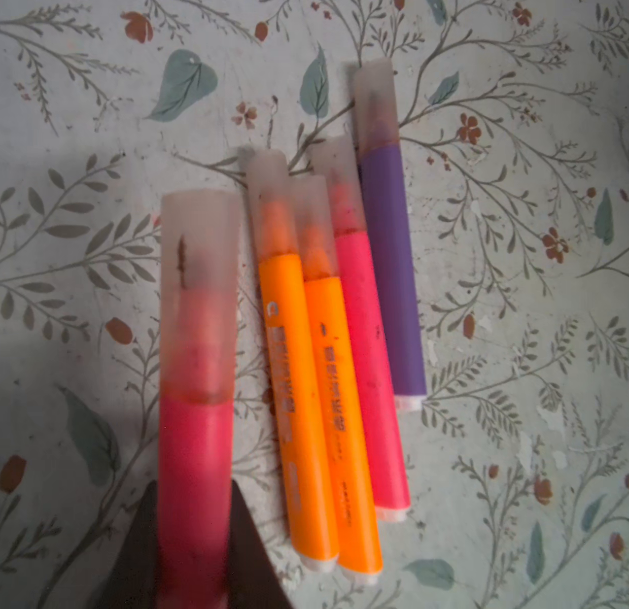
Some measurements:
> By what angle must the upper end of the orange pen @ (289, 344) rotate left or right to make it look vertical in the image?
Turn it 8 degrees right.
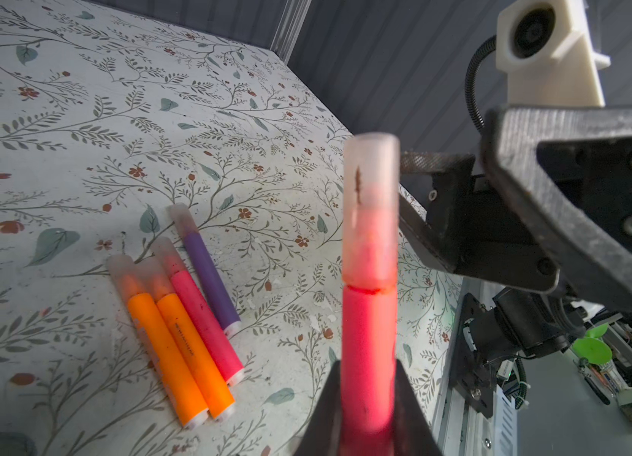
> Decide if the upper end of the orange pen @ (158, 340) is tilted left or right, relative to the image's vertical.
Left.
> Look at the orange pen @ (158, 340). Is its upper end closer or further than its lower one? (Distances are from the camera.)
Further.
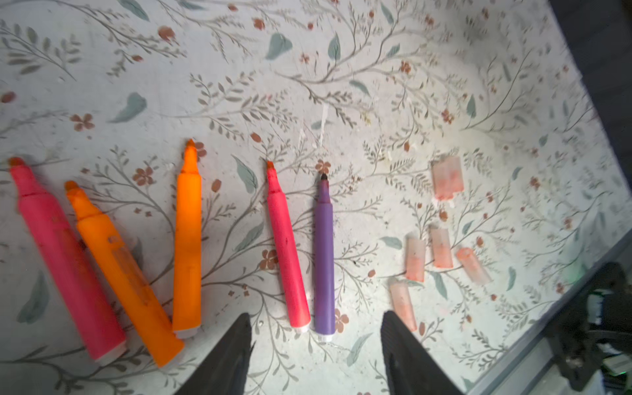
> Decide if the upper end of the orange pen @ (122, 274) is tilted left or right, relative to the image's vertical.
Left.
